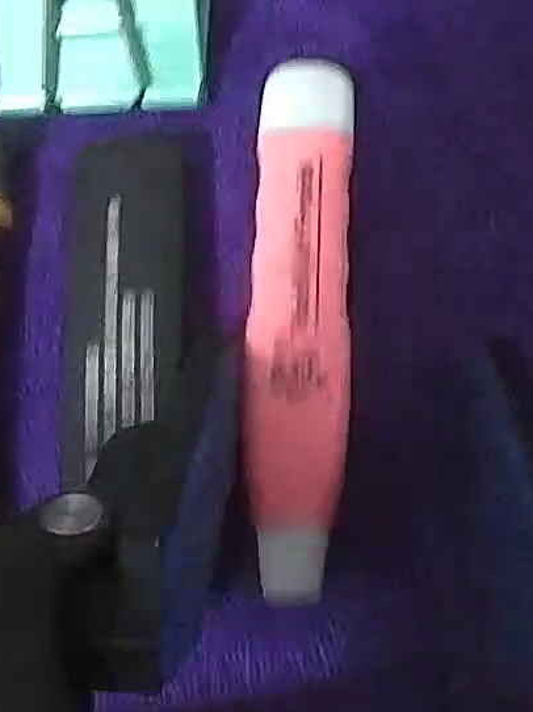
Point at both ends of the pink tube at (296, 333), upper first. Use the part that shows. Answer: (307, 60) and (290, 604)
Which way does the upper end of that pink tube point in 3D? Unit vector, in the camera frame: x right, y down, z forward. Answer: (0.04, -0.98, 0.20)
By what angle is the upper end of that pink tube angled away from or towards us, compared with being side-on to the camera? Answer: Away from us by 15 degrees.
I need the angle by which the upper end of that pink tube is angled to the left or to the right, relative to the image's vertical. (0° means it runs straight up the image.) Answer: To the right by 2 degrees.
